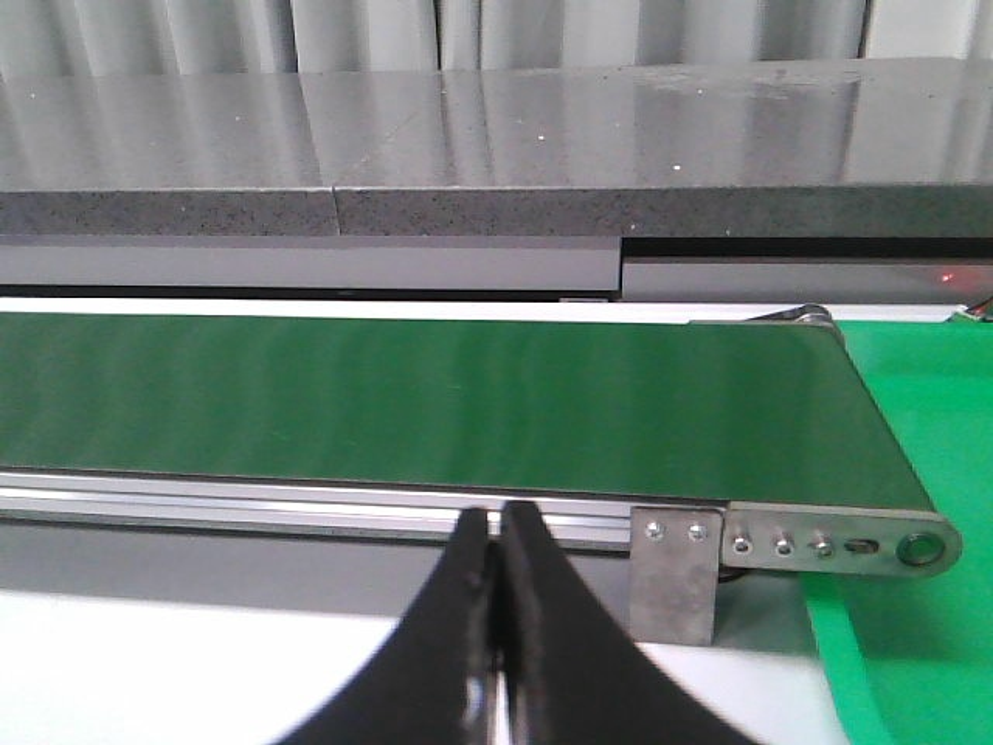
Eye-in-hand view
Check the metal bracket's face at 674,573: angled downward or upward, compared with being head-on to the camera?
Downward.
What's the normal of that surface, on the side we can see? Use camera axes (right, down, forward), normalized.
(-0.15, 0.48, -0.86)
